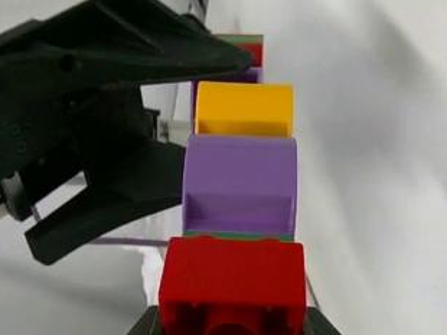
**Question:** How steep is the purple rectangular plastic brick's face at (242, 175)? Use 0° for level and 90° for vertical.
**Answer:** 74 degrees

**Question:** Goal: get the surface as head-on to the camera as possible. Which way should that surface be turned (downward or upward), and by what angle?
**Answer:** turn it 30 degrees downward

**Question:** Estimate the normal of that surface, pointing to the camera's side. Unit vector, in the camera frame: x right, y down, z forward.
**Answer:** x=-0.02, y=-0.52, z=-0.86

